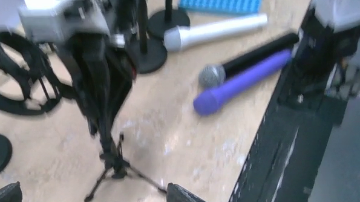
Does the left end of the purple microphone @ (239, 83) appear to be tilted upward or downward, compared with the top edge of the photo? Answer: Downward.
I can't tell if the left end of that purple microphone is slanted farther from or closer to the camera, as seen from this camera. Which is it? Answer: Closer to the camera.
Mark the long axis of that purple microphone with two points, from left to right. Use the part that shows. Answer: (195, 110) and (291, 52)
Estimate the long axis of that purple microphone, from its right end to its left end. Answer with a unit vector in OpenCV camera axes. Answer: [-0.76, 0.44, -0.47]
